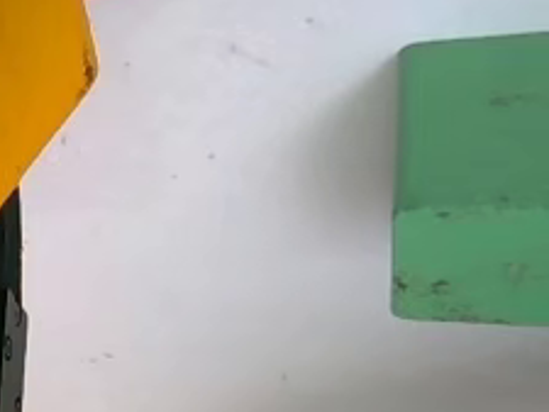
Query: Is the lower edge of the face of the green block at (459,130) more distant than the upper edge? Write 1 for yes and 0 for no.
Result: 0
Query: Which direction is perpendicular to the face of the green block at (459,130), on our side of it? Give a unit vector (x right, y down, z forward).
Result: [-0.11, -0.57, -0.82]
